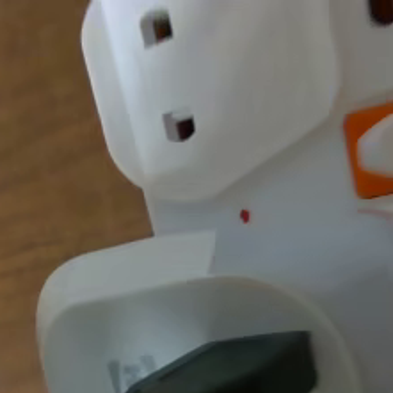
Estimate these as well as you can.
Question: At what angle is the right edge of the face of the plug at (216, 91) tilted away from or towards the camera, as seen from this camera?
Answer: towards by 22 deg

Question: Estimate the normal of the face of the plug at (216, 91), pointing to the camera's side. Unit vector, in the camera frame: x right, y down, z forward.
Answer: [-0.40, 0.04, -0.92]

